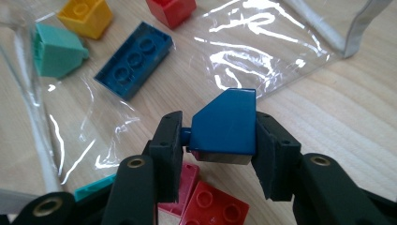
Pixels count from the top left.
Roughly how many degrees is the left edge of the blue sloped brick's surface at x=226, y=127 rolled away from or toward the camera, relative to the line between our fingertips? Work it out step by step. Normal (right, down, forward): x=-0.09, y=-0.32, z=-0.94
Line between the fingertips: x=1.00, y=0.01, z=0.01
Result: away by 6°
